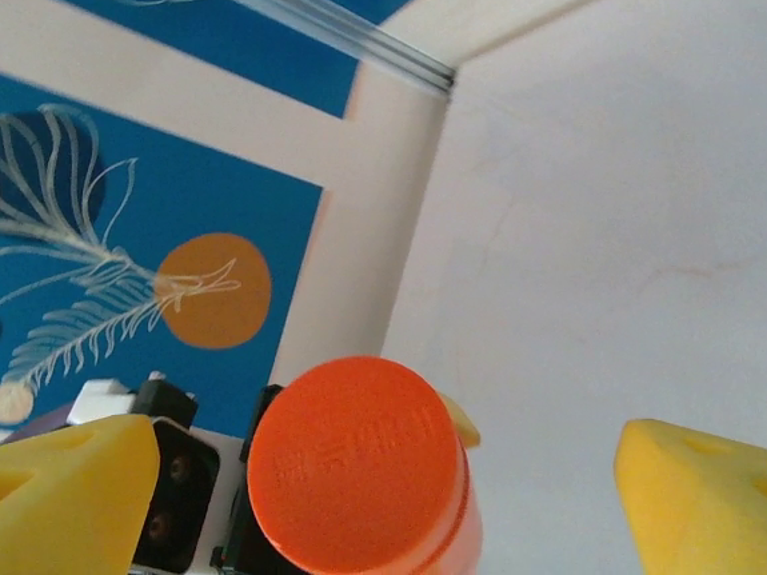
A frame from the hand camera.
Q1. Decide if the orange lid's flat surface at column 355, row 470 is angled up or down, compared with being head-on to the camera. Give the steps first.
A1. Normal (right, down, forward): [-0.12, -0.53, -0.84]
Result: up

